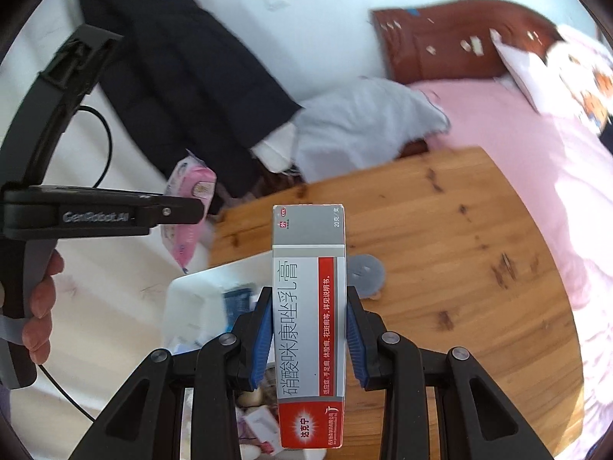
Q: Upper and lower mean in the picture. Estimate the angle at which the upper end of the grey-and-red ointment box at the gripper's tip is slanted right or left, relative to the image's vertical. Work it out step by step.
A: Ends: upper x=308, y=204; lower x=312, y=449
Result: Left by 1°.
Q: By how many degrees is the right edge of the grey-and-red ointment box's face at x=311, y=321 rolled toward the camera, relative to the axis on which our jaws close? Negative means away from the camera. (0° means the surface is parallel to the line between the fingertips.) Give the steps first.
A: Normal (right, down, forward): x=0.00, y=-0.22, z=-0.98
Line between the fingertips: x=1.00, y=0.00, z=-0.01
Result: -1
